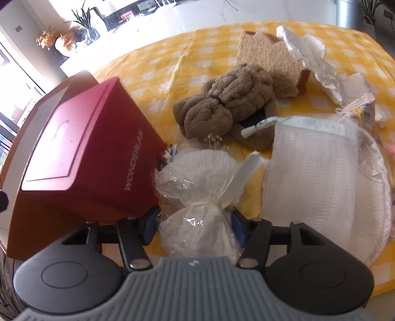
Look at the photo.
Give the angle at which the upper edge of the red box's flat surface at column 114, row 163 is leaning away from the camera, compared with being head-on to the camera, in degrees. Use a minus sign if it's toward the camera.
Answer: 9
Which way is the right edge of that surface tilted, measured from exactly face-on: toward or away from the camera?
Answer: Away
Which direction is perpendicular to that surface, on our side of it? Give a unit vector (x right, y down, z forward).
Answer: (0.94, -0.11, -0.32)
